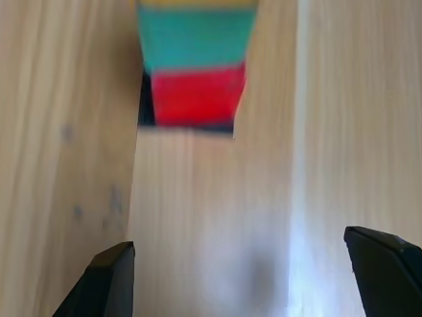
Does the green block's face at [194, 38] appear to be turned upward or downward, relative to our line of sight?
Downward
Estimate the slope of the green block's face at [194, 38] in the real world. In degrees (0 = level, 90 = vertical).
88°
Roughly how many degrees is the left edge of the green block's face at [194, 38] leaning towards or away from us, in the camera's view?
4° towards us
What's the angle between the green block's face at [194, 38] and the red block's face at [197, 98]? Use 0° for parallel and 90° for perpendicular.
1°
